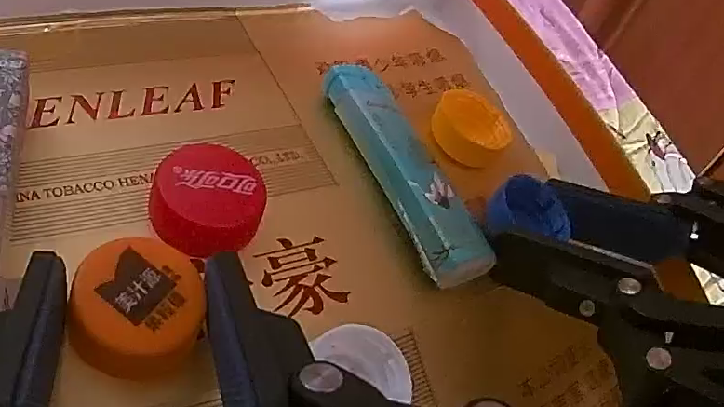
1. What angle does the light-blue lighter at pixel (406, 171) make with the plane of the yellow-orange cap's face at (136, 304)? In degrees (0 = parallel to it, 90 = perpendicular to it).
4°
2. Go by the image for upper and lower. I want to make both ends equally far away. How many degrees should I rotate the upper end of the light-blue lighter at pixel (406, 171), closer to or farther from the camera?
turn it closer to the camera by 29°
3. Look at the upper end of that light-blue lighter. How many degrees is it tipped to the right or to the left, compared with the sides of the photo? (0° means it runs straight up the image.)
to the left by 31°
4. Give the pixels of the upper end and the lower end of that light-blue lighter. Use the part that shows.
(337, 63) and (468, 283)
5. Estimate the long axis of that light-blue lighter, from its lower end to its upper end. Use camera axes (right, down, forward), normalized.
(-0.42, -0.78, 0.46)
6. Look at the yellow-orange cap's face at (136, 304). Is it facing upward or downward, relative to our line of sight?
upward
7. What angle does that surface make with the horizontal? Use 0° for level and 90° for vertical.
4°
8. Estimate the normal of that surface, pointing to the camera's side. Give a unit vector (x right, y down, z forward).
(0.36, -0.55, -0.75)
